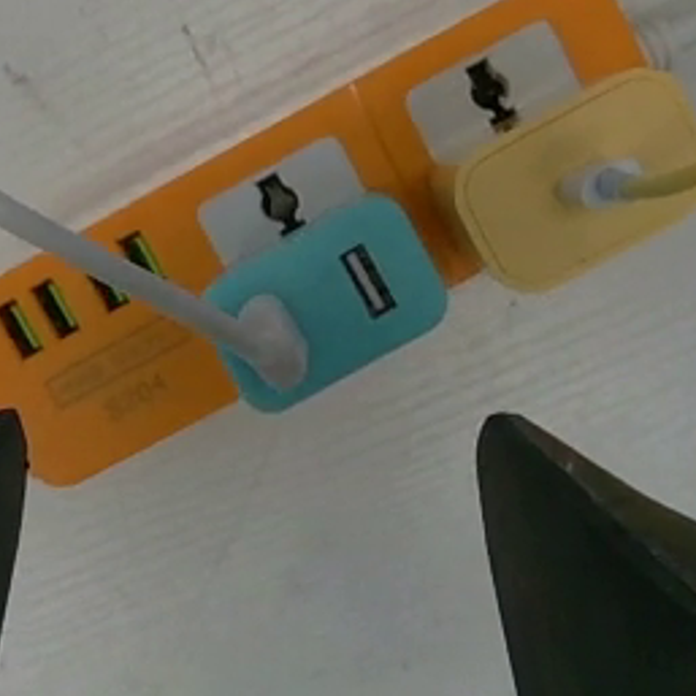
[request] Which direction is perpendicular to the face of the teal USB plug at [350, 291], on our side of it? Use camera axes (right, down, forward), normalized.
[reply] (0.02, -0.02, -1.00)
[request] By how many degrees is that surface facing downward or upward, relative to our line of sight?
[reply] up by 4 degrees
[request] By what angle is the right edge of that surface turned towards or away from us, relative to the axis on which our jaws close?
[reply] towards by 4 degrees
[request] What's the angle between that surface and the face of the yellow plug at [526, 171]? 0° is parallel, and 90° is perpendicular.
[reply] 9 degrees
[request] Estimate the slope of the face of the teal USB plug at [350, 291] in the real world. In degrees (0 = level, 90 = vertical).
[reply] 11 degrees
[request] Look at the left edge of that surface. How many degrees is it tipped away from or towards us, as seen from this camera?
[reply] towards by 1 degree
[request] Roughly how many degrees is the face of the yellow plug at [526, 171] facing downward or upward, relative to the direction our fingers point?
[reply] up by 44 degrees
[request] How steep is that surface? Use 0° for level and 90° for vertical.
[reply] 3 degrees
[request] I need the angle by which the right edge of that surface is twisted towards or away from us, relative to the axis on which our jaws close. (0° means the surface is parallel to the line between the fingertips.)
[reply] towards by 3 degrees
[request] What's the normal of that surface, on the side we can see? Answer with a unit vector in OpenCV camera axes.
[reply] (0.02, 0.13, -0.99)
